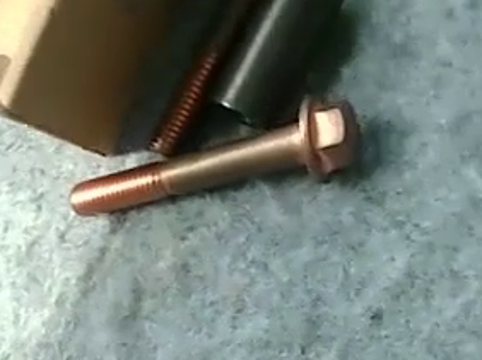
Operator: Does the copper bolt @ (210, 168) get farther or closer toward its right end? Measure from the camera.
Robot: closer
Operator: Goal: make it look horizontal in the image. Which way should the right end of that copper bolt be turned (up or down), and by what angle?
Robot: turn it down by 15 degrees
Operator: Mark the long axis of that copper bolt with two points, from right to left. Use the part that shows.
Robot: (358, 129) and (71, 205)
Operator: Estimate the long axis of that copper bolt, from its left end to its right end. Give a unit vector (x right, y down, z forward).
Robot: x=0.90, y=-0.20, z=-0.38
